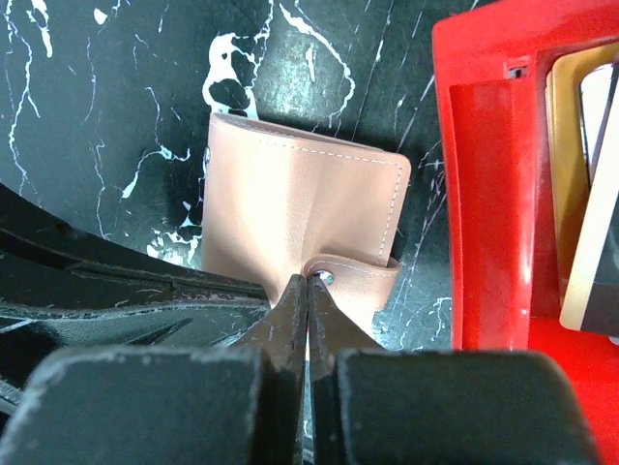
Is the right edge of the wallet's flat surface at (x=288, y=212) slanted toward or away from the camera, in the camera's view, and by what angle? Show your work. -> Normal (right, down, forward): (-0.25, 0.37, -0.89)
Result: 19 deg toward the camera
